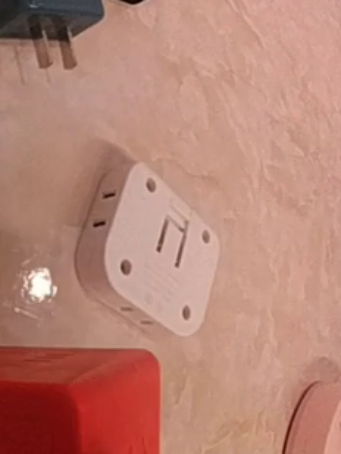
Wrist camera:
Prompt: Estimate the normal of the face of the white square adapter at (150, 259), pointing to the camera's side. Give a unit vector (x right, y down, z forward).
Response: [0.78, -0.12, -0.61]

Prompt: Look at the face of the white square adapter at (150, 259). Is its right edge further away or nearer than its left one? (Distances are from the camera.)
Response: further away

